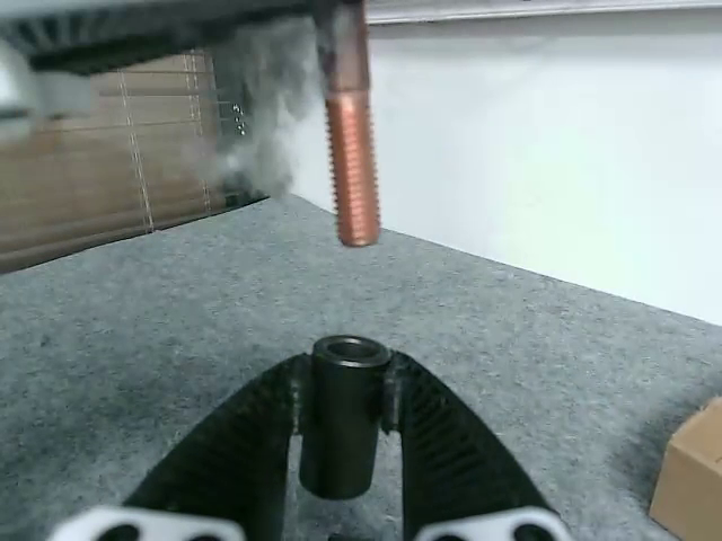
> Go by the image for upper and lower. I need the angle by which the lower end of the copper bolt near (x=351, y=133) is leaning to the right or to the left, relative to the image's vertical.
5° right
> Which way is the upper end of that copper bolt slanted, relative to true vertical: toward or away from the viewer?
Away
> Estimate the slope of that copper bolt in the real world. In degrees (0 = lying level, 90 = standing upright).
80°
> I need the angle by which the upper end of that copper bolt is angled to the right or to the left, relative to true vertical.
3° left
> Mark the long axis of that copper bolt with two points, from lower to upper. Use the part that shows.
(x=360, y=246) and (x=340, y=4)
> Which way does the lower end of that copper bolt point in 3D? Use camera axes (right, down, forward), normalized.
x=0.08, y=0.97, z=0.24
